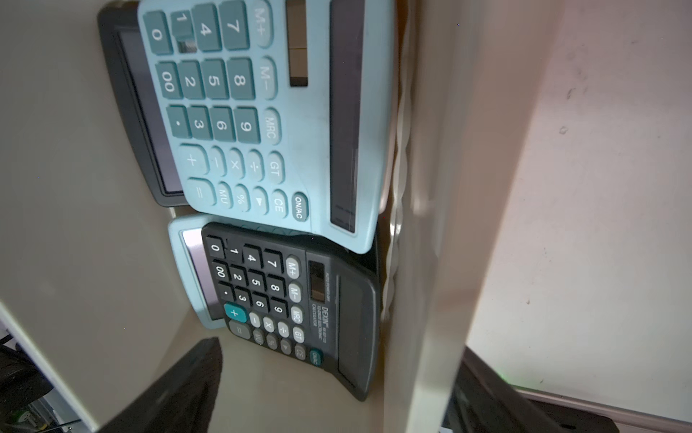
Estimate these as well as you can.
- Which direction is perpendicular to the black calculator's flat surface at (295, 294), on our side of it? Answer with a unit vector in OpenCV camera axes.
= (-0.30, 0.40, -0.87)
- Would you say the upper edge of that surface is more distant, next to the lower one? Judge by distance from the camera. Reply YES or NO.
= NO
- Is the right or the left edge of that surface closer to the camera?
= right
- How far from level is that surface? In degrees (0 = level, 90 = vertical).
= 8 deg
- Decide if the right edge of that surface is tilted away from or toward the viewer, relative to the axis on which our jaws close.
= toward
